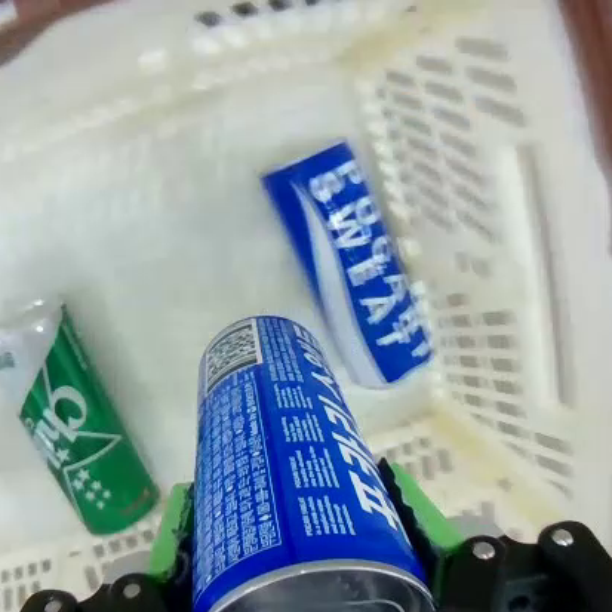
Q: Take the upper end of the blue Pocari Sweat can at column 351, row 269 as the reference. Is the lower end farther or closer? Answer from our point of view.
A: farther
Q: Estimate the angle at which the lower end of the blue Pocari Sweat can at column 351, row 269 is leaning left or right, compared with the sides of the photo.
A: 23° right
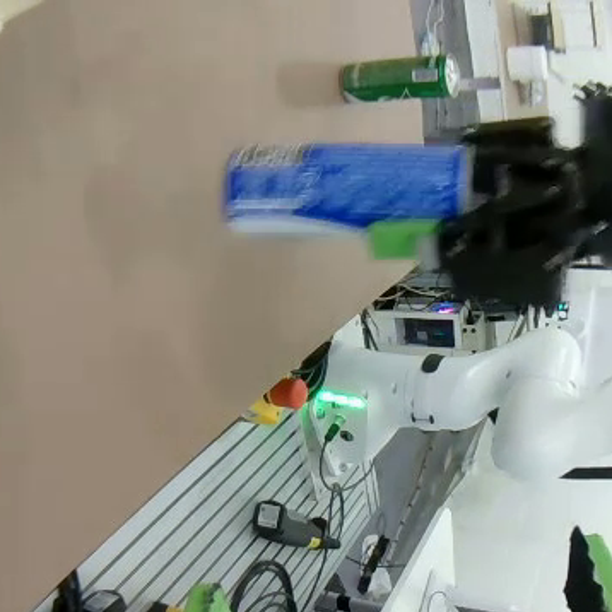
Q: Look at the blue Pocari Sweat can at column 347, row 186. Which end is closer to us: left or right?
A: the right end
